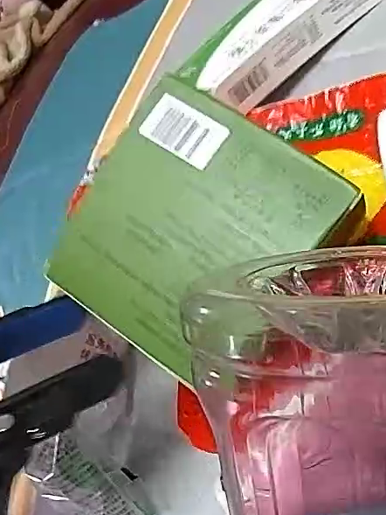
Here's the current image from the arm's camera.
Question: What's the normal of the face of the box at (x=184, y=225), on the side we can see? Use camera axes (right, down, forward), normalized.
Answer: x=-0.45, y=-0.06, z=-0.89

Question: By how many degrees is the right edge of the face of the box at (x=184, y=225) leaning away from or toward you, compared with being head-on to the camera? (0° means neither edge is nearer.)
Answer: toward by 28°

